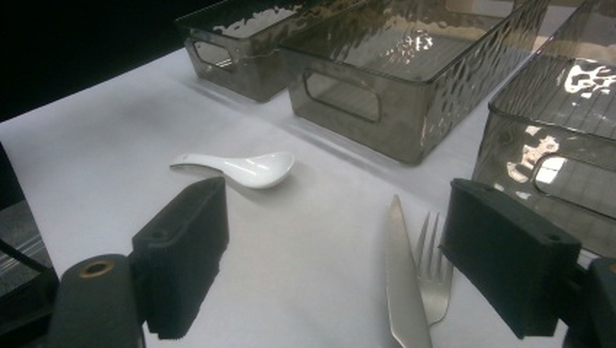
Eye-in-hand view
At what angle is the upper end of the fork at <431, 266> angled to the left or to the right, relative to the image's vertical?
8 degrees to the left.
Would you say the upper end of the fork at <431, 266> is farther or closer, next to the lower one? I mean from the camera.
Farther.
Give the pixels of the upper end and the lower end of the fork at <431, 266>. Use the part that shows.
<424, 214> and <439, 324>
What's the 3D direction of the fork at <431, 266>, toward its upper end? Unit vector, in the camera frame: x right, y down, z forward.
[0.15, -0.69, 0.70]
